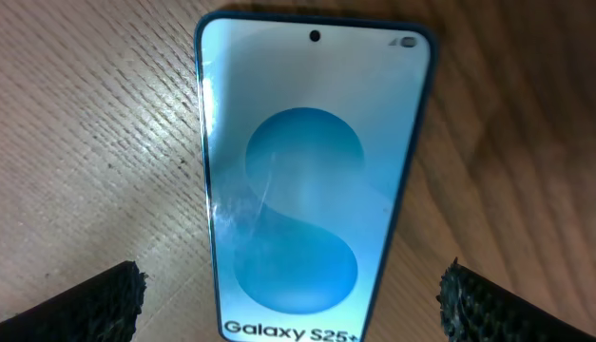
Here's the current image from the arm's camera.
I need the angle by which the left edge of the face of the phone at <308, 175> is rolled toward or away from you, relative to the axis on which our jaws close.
away by 2°
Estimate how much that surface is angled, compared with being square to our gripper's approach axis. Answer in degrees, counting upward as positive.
-1
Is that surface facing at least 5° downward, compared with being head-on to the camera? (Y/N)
Y
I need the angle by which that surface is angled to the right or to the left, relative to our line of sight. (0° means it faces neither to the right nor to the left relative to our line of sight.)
0°
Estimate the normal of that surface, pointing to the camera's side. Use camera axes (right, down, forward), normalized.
[-0.04, 0.45, -0.89]
